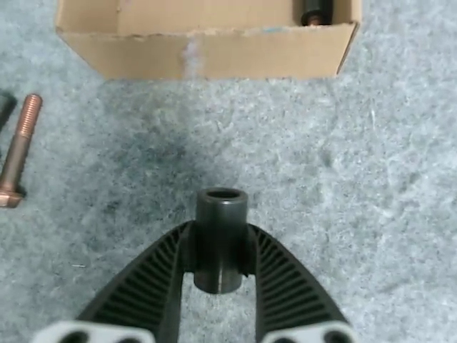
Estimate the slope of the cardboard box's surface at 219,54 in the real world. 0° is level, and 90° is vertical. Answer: 89°
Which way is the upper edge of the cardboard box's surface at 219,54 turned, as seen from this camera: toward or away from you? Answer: toward
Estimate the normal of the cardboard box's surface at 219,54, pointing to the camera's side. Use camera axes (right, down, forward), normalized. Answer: x=-0.02, y=0.98, z=-0.18
